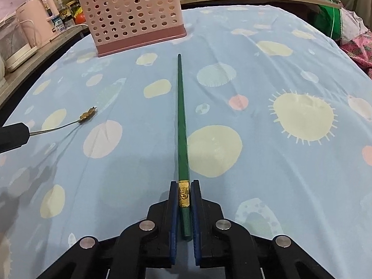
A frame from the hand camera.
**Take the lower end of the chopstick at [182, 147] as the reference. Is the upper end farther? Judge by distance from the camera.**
yes

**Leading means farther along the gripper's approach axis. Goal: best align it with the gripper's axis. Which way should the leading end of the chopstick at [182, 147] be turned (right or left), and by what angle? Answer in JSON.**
{"turn": "right", "degrees": 3}

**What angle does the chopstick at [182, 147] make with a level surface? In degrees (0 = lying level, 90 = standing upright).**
4 degrees

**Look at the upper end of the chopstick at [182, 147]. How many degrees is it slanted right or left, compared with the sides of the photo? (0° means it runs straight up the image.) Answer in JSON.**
{"direction": "left", "degrees": 2}

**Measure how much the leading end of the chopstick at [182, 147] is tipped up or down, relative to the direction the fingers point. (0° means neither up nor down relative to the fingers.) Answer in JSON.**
{"direction": "up", "degrees": 31}

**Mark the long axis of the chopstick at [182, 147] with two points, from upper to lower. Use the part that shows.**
[179, 54] and [186, 241]

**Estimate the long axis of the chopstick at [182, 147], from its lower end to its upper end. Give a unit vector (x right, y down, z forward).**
(-0.04, -0.72, 0.69)

